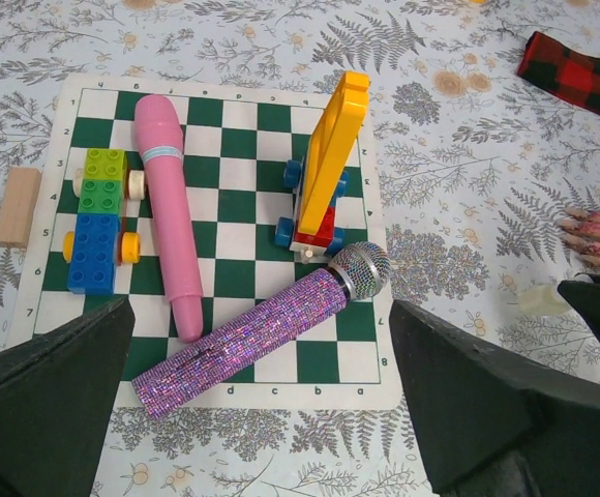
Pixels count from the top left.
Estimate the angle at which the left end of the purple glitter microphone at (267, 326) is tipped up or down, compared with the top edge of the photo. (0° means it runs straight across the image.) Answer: down by 31°
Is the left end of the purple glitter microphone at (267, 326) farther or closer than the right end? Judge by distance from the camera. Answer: closer
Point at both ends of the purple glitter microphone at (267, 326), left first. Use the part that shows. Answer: (142, 403) and (386, 253)
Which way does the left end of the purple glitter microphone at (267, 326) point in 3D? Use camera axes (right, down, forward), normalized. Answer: [-0.82, 0.47, -0.34]
